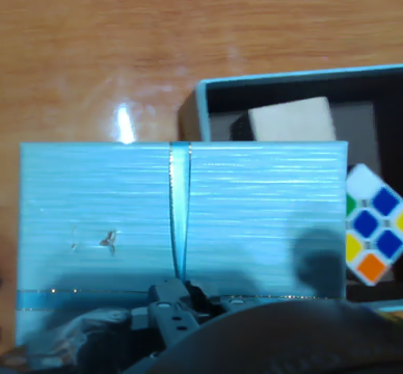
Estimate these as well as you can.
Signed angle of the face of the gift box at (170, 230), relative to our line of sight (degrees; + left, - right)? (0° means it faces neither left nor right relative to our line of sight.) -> -5
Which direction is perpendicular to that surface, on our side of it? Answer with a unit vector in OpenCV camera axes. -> [0.15, -0.02, -0.99]
